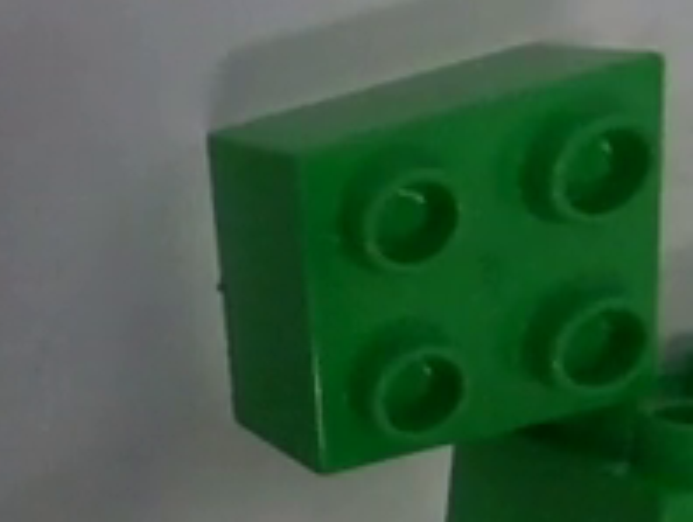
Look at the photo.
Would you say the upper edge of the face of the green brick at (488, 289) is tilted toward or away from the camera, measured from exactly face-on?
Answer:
toward
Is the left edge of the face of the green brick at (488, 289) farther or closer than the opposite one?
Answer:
closer
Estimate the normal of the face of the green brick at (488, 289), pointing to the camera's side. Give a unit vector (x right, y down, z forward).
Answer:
[0.44, 0.17, -0.88]
